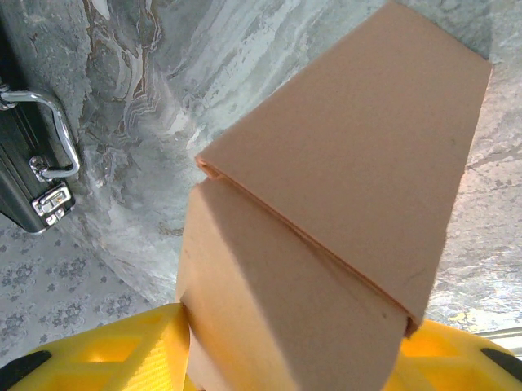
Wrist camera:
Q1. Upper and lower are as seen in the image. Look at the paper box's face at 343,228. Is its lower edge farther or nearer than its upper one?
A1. Nearer.

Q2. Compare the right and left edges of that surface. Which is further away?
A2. Right.

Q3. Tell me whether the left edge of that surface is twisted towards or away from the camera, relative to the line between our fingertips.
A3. Towards.

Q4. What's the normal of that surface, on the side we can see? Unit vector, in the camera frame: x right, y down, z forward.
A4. x=0.18, y=-0.42, z=-0.89

